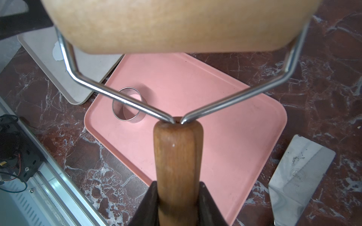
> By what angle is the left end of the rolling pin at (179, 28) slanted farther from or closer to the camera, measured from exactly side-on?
Farther by 2°.
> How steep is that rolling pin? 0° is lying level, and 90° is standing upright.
7°.
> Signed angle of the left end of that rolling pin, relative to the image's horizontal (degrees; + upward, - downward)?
-2
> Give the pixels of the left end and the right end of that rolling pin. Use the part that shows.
(54, 32) and (311, 25)
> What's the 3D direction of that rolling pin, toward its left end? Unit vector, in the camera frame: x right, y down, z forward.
(-1.00, -0.01, 0.02)
